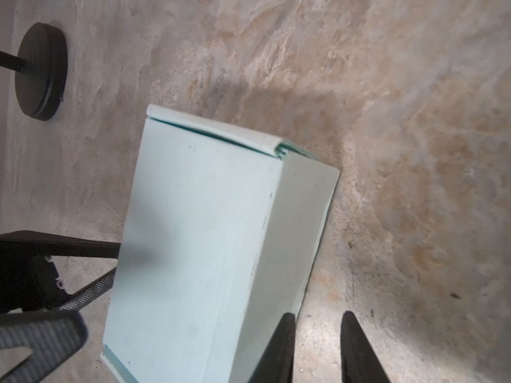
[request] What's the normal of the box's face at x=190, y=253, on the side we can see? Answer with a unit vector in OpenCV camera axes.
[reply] [-0.65, -0.05, -0.76]
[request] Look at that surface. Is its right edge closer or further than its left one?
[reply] closer
